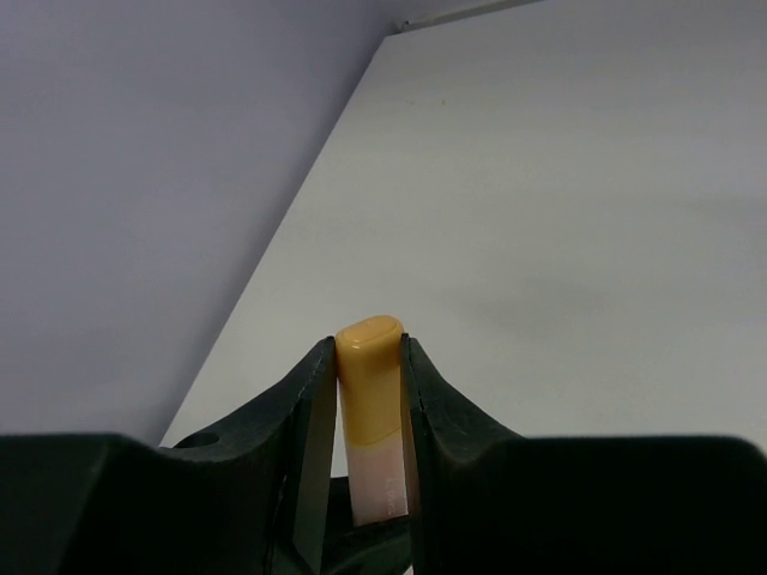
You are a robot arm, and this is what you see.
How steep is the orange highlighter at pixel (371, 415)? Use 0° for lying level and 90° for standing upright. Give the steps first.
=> Ends: upper (365, 316); lower (379, 523)
Axis, lower to upper (right, down, forward): (-0.04, -0.89, -0.45)
Up: (-0.59, -0.42, -0.69)
Result: 45 deg
